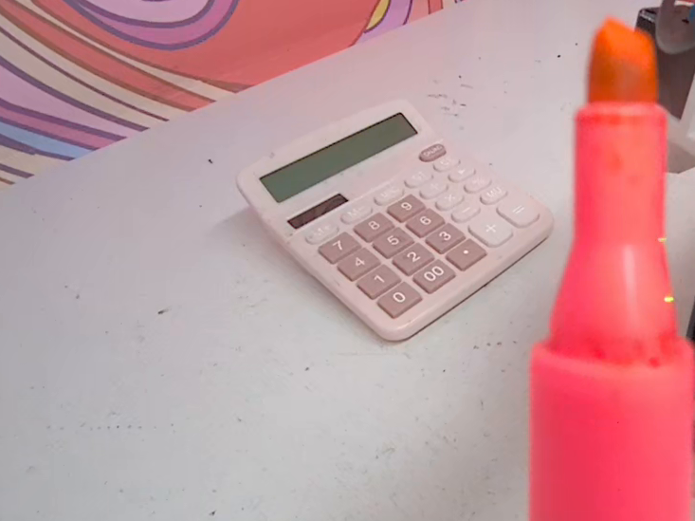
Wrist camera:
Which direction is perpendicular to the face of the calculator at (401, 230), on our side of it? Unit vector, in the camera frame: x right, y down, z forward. (-0.19, -0.72, -0.66)
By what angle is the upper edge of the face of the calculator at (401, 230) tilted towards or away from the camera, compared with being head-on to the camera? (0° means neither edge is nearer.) Away from the camera by 49°
